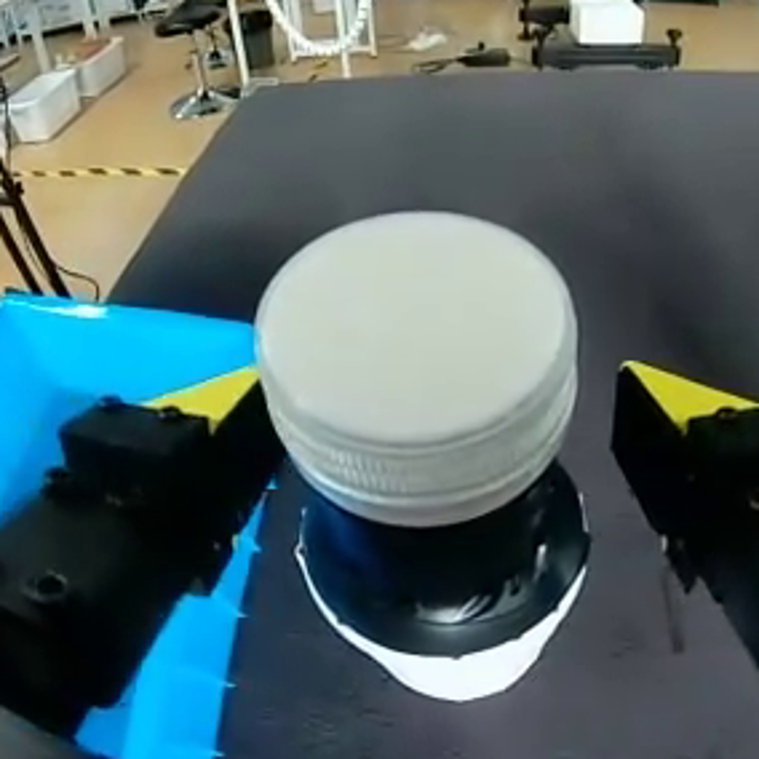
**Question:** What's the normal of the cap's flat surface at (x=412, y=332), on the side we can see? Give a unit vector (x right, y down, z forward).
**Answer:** (-0.12, -0.45, -0.88)

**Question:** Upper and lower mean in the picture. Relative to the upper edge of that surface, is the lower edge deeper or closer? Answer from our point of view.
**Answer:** closer

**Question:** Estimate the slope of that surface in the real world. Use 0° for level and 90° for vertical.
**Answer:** 10 degrees

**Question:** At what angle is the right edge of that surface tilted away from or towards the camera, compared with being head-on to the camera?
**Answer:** towards by 5 degrees

